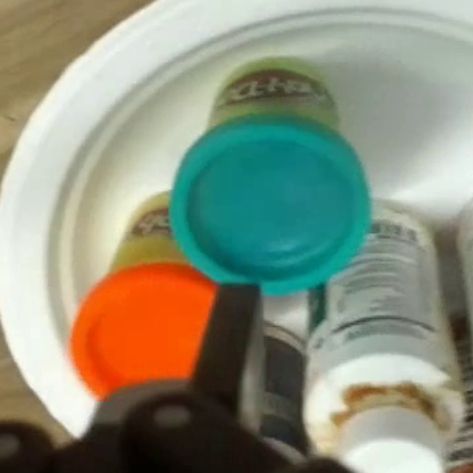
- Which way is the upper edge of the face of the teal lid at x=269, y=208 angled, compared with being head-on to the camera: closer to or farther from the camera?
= Closer.
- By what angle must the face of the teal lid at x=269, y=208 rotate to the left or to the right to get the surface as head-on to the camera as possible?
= Turn it right by 6°.
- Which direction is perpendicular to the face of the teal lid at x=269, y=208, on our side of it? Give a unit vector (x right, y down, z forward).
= [-0.13, 0.46, -0.88]
